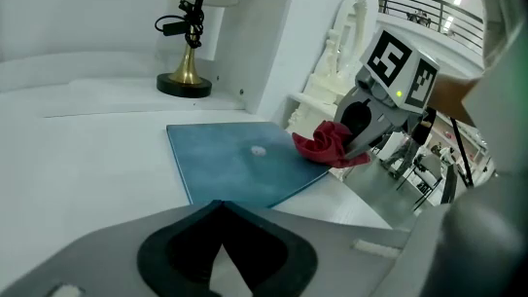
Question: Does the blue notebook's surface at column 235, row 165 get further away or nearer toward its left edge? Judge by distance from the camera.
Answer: Nearer.

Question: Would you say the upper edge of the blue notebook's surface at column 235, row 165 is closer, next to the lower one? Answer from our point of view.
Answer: No.

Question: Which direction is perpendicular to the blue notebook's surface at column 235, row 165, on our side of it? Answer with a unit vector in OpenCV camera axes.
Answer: (0.37, -0.79, -0.49)

